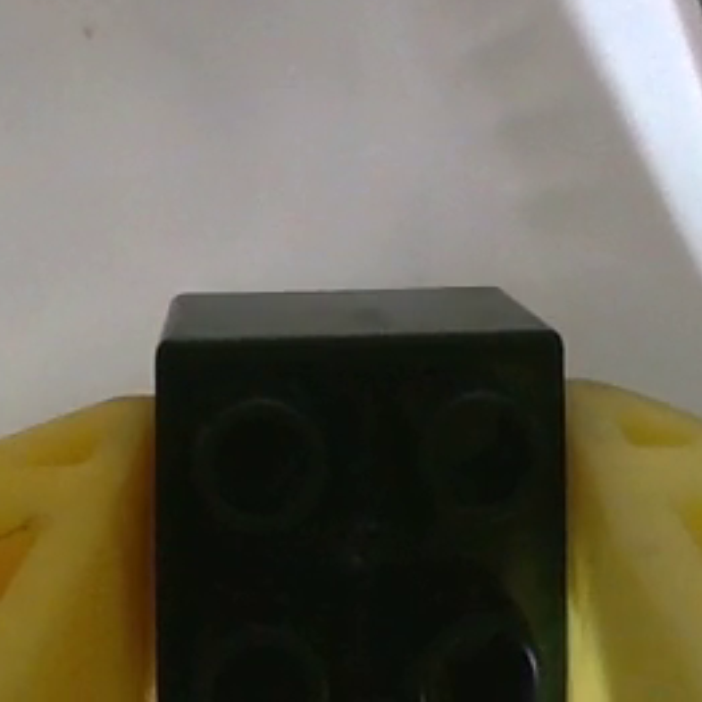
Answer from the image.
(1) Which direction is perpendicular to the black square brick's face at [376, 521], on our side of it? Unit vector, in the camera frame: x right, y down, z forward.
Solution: (0.09, 0.20, -0.97)
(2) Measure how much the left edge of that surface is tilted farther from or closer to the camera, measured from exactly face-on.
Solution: 7° closer.
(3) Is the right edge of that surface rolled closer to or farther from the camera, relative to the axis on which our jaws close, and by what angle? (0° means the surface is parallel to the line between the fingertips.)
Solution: 5° farther.
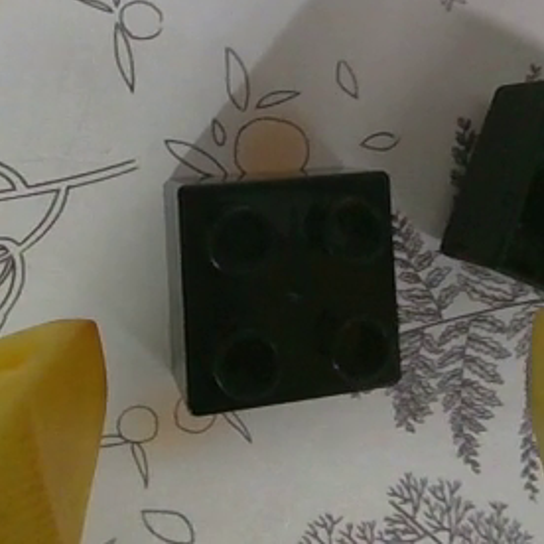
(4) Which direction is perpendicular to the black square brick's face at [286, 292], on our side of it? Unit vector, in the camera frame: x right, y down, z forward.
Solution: (0.21, 0.17, -0.96)
